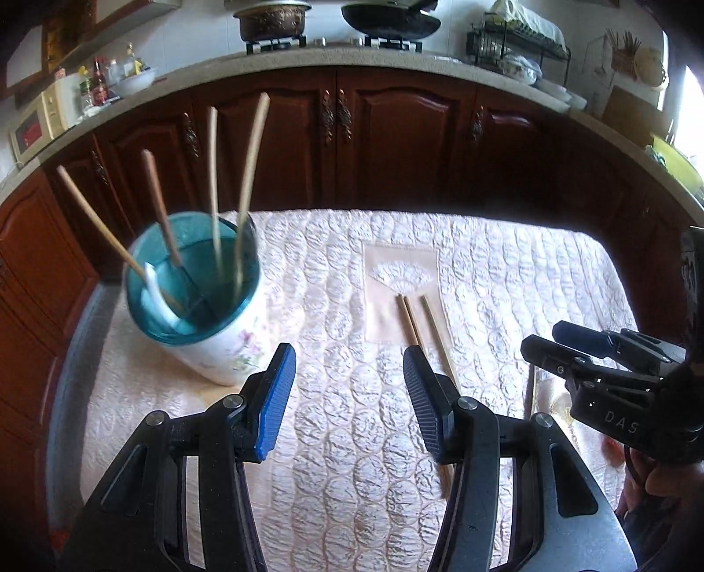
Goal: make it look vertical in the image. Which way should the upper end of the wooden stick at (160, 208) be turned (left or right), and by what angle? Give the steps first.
Ends: upper (146, 148); lower (179, 267)
Result: turn it right by 15°

